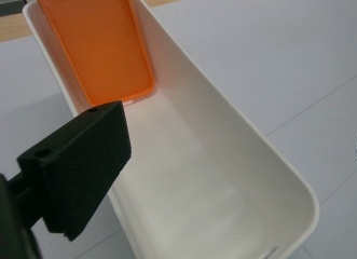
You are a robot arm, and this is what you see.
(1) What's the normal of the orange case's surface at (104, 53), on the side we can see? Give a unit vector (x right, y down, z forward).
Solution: x=0.34, y=0.38, z=-0.86
